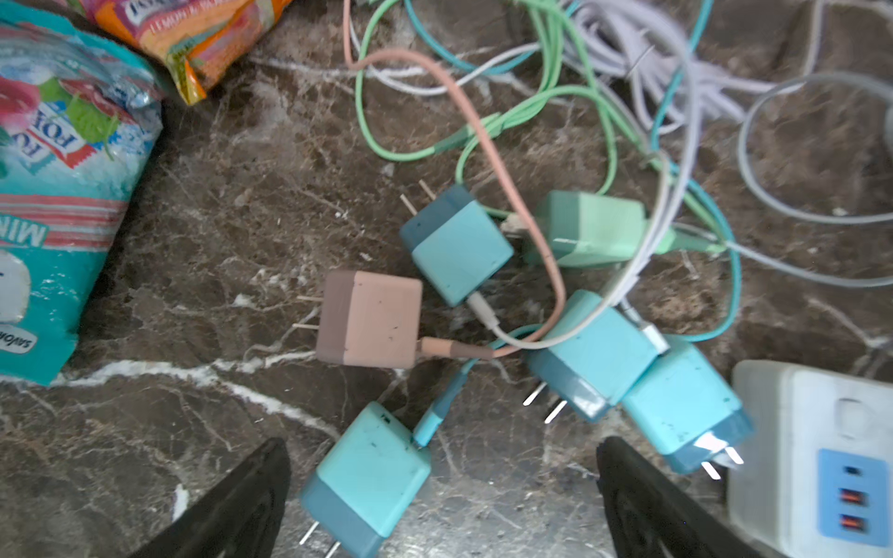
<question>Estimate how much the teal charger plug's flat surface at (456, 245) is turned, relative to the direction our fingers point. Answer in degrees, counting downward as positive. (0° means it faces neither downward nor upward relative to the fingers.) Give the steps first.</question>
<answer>Normal (right, down, forward): x=0.03, y=-0.12, z=-0.99
Fingers: x=-0.02, y=-0.45, z=0.89
Result: -33</answer>
